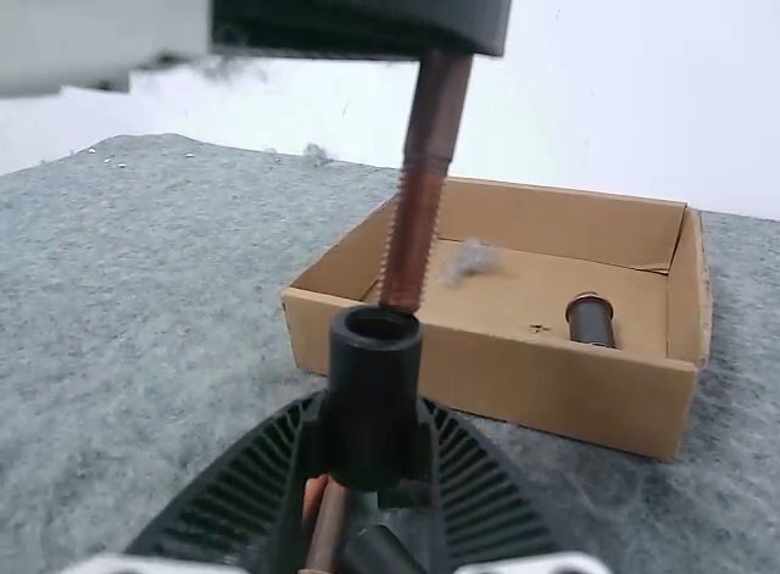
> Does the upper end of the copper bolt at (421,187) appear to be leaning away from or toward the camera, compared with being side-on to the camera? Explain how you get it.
Ends: upper (447,50); lower (397,310)
Axis, lower to upper (right, down, forward): (0.17, -0.93, -0.33)
Result: Toward.
